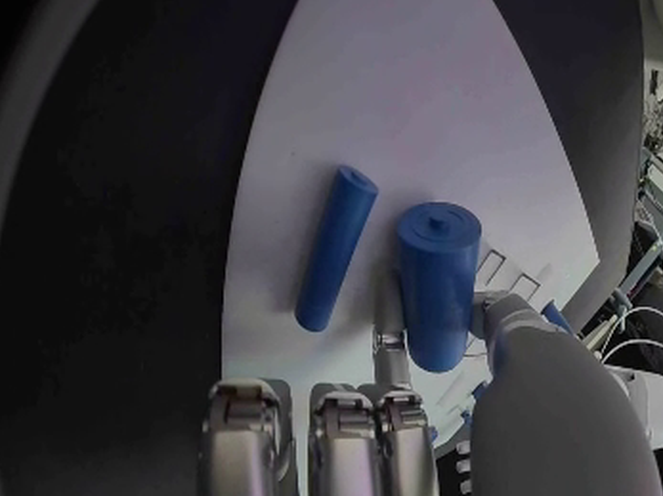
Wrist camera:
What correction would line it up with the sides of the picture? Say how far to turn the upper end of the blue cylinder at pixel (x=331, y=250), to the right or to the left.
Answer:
Turn it left by 18°.
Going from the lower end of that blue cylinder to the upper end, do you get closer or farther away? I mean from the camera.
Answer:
Closer.
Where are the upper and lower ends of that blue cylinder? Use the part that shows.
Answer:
(x=359, y=173) and (x=308, y=329)
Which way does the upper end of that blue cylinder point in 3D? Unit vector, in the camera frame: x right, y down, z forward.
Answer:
(0.33, -0.83, -0.45)
